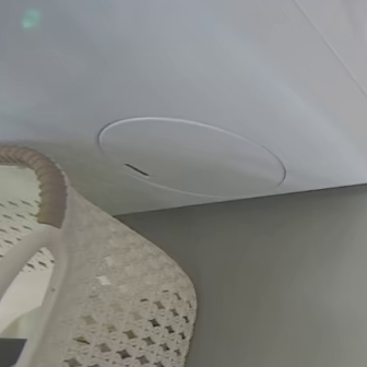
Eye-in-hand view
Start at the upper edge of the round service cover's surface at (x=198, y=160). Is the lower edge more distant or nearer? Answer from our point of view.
more distant

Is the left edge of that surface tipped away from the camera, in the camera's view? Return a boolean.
true

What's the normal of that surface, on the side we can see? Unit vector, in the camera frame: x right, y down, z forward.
x=-0.26, y=0.87, z=-0.43

